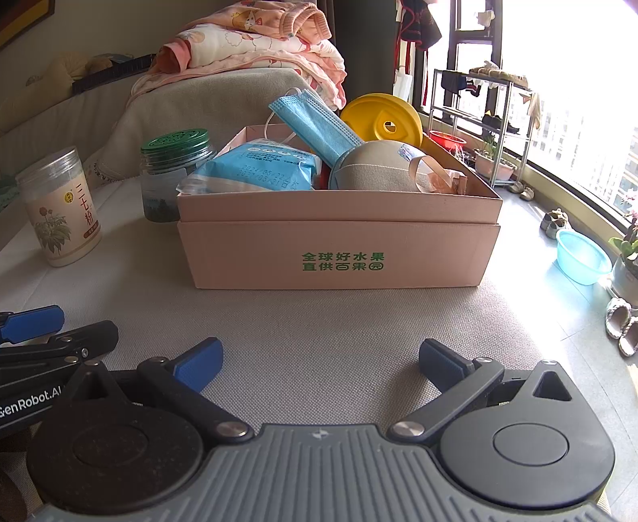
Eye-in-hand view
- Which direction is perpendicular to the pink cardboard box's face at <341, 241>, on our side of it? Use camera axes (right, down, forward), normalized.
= (0.01, 0.56, -0.83)
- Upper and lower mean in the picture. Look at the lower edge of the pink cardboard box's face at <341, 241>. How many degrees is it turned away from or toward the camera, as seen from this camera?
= away by 31 degrees
